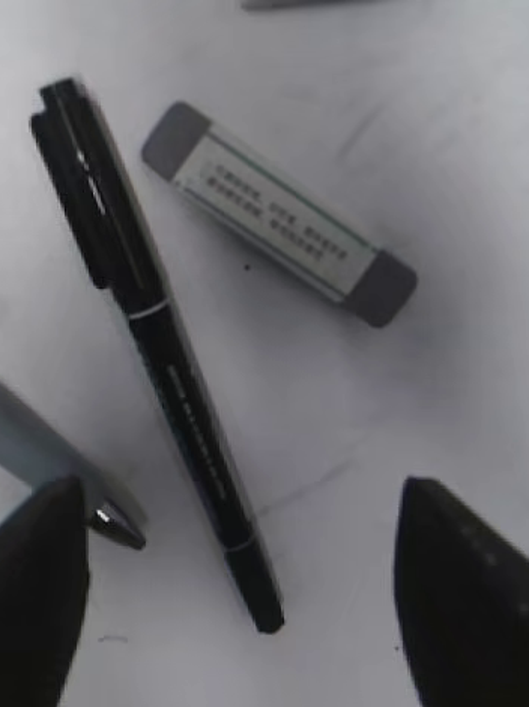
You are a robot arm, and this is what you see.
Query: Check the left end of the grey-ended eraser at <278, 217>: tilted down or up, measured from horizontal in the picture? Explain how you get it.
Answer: Ends: left <153, 127>; right <402, 306>
Result: up
